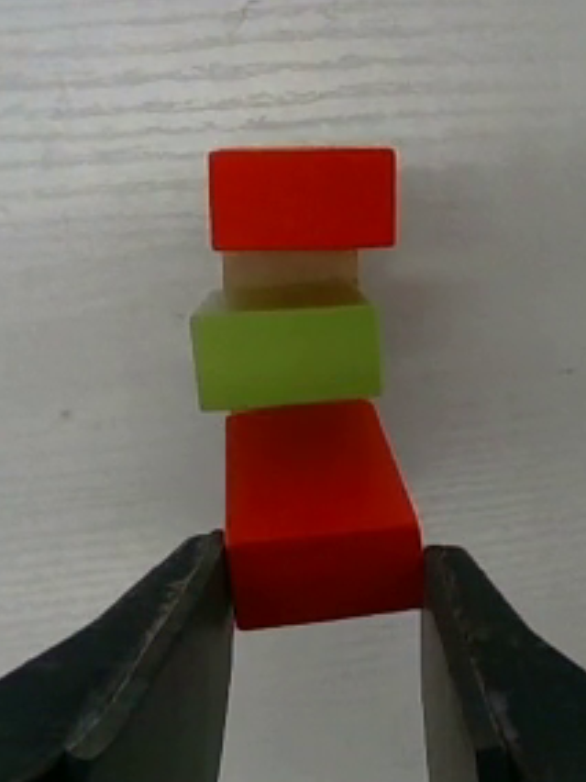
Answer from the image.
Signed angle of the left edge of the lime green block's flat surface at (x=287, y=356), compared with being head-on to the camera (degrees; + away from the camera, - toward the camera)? -1
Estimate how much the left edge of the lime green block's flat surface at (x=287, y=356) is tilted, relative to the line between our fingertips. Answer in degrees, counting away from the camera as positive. -6
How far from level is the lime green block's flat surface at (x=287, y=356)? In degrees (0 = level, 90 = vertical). 2°
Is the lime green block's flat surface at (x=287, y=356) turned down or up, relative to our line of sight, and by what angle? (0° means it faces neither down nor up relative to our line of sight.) down by 9°
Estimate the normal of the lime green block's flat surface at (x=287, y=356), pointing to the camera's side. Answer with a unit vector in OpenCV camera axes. x=0.03, y=0.18, z=-0.98
